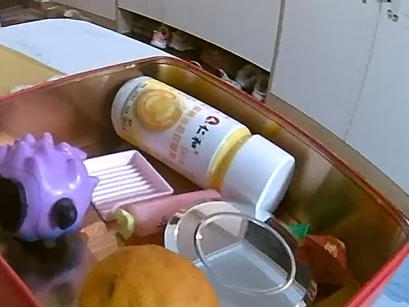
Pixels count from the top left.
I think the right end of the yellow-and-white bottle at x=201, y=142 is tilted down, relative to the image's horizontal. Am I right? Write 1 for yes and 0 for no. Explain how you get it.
Ends: right x=284, y=194; left x=113, y=98
Result: 1
